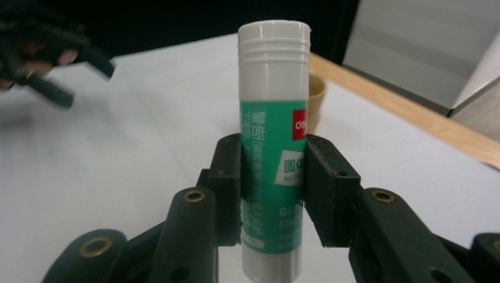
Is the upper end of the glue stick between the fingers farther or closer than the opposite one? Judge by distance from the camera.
Closer
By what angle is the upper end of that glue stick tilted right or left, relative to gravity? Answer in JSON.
{"direction": "left", "degrees": 4}
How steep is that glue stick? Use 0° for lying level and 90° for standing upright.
59°
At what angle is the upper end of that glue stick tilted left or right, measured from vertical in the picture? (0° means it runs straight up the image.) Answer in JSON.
{"direction": "right", "degrees": 2}
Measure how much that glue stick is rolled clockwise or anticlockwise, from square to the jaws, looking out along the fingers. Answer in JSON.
{"direction": "clockwise", "degrees": 1}
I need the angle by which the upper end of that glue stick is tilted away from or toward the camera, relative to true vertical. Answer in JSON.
{"direction": "away", "degrees": 31}
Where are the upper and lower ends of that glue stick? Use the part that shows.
[275, 20] and [266, 282]
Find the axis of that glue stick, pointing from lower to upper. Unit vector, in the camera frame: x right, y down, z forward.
[0.02, -0.99, -0.16]
